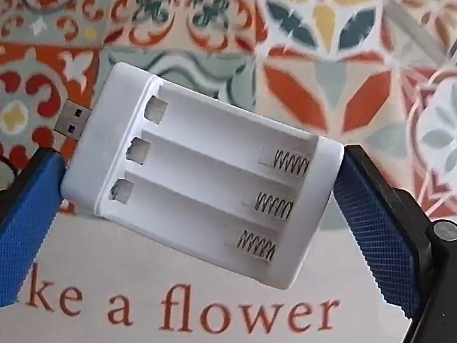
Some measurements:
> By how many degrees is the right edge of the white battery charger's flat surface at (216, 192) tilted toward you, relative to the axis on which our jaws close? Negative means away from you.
5
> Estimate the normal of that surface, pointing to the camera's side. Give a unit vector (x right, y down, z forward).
x=0.00, y=-0.02, z=-1.00
